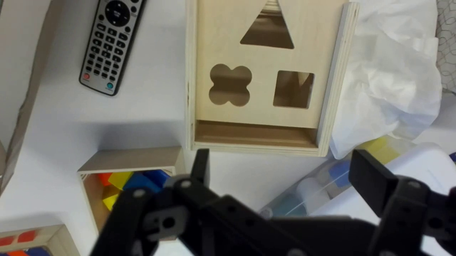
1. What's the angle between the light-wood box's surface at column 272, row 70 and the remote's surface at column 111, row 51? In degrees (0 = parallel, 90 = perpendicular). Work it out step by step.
Normal (right, down, forward): x=0.06, y=0.34, z=-0.94
Other normal: x=0.01, y=0.36, z=-0.93
Result: 3°
